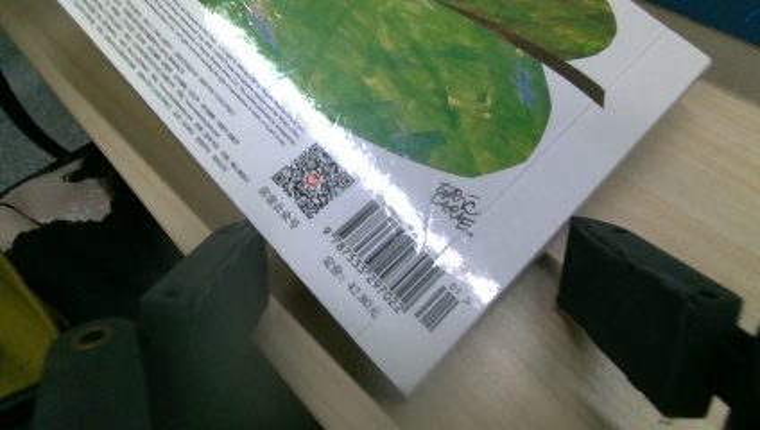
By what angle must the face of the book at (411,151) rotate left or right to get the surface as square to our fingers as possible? 0°
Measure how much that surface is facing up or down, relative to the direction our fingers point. 31° up
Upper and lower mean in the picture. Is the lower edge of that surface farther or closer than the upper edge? closer
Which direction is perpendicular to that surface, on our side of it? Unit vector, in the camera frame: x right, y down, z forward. x=0.01, y=-0.23, z=-0.97
